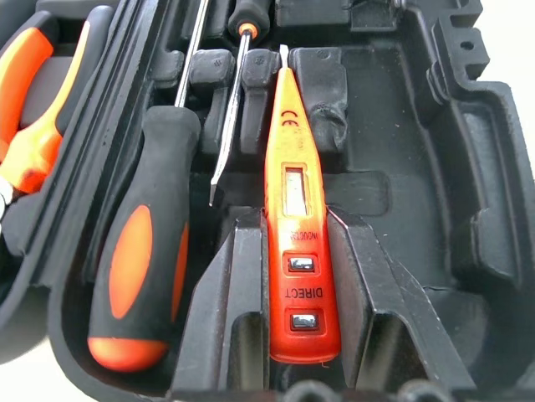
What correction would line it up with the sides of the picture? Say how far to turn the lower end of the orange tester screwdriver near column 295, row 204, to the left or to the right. turn it 4 degrees left
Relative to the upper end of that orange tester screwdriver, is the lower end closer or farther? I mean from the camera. closer
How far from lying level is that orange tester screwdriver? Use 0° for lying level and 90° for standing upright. 4 degrees
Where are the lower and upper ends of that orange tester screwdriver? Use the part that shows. column 307, row 363 and column 283, row 46
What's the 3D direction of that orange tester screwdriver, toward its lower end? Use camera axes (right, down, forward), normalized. x=0.02, y=0.84, z=-0.55
